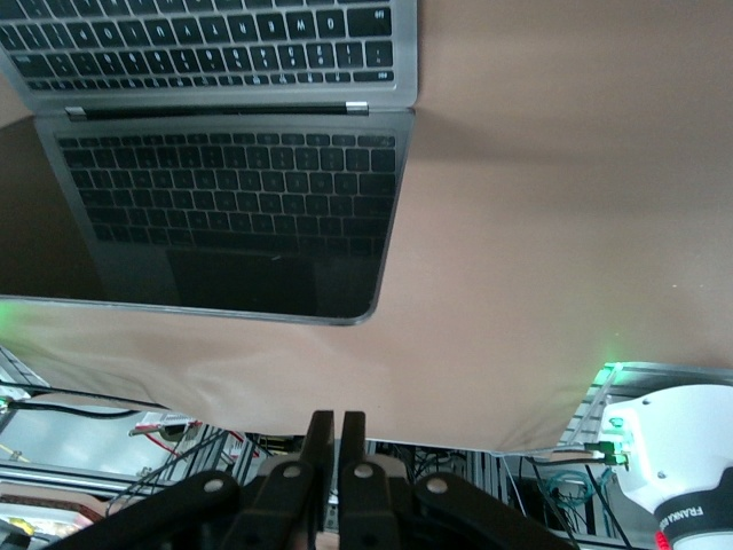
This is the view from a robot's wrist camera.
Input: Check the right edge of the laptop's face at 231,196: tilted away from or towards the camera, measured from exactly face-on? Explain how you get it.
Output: Normal (right, down, forward): x=-0.08, y=-0.75, z=-0.66
Result: Towards.
